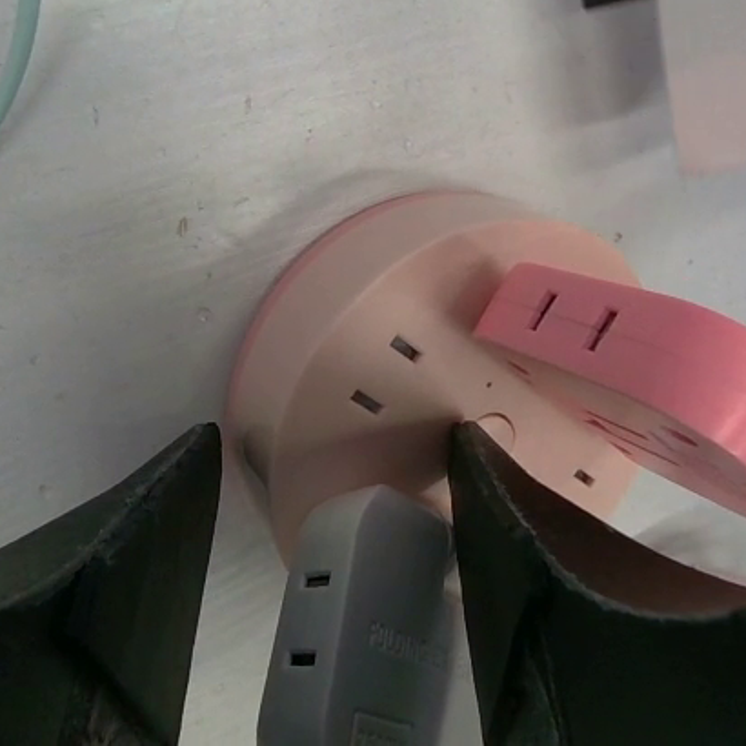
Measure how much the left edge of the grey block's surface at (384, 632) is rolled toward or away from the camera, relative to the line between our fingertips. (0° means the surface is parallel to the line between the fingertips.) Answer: 44° toward
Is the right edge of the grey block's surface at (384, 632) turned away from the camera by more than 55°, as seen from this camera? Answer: no
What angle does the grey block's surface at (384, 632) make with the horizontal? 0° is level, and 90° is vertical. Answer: 39°
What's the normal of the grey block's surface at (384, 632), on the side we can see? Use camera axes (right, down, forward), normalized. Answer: (0.70, -0.20, -0.68)
